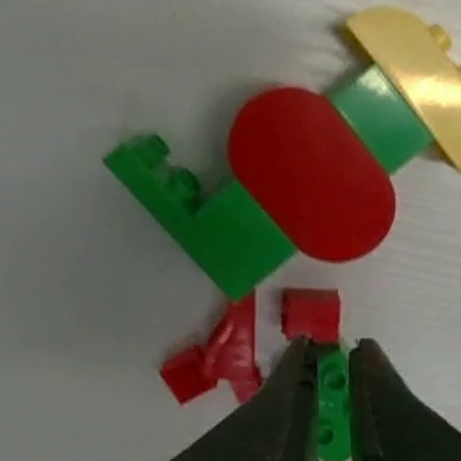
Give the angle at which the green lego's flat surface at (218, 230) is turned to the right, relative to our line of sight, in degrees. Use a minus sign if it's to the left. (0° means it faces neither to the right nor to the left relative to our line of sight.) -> -4
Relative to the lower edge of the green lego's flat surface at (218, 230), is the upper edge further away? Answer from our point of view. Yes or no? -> No.
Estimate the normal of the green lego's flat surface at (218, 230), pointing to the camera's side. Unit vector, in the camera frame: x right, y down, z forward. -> [-0.05, 0.22, -0.97]
